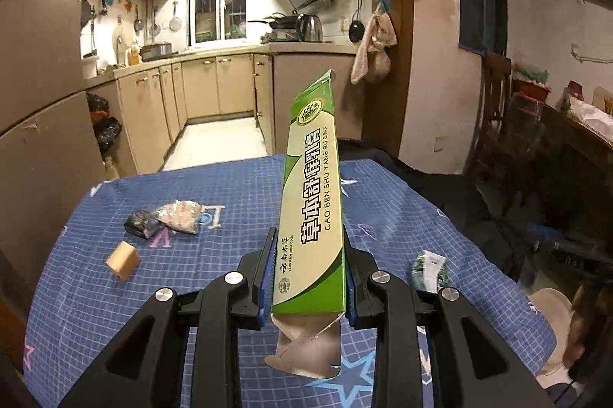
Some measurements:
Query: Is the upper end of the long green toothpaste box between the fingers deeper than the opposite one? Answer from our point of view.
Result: Yes
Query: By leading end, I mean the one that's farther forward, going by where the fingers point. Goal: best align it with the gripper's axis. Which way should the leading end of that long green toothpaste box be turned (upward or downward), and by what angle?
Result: Turn it 39 degrees down
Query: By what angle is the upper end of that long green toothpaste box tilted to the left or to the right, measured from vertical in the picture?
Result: 1 degree right
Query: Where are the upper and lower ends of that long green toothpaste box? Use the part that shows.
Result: (312, 70) and (306, 377)
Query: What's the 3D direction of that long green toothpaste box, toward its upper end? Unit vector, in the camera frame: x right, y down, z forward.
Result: x=0.02, y=-0.88, z=0.47
